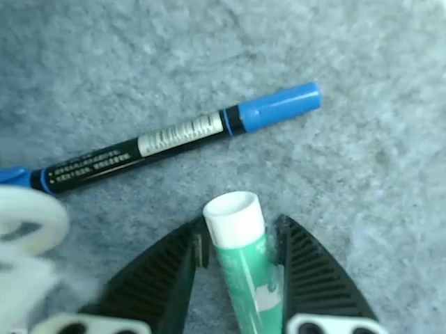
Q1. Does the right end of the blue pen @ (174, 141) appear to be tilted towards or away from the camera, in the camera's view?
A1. towards the camera

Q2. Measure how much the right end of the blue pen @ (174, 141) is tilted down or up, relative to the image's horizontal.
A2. up by 18 degrees

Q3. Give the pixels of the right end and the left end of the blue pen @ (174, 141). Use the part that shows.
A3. (320, 93) and (5, 195)

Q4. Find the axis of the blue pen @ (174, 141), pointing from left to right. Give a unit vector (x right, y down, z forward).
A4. x=0.95, y=-0.29, z=-0.11

